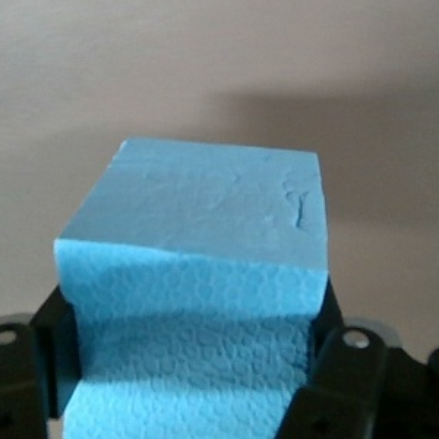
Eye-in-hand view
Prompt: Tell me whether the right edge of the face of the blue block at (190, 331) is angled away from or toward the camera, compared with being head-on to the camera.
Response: Toward.

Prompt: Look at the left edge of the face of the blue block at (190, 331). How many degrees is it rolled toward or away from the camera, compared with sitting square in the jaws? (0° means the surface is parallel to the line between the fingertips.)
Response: 4° away.

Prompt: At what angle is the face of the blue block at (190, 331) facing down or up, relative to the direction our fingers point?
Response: 10° down.

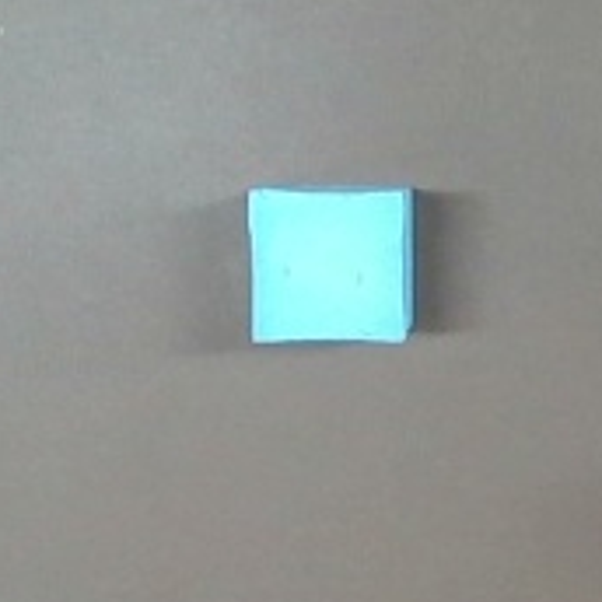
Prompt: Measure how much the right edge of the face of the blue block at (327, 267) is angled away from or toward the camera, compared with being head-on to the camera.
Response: 1° toward.

